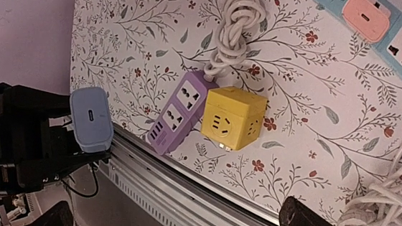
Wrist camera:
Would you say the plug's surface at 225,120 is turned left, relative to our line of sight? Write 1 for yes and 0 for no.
1
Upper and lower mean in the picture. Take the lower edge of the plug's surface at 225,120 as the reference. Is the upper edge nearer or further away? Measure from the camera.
nearer
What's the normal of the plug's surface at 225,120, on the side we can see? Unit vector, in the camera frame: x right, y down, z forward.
(-0.61, 0.15, -0.78)
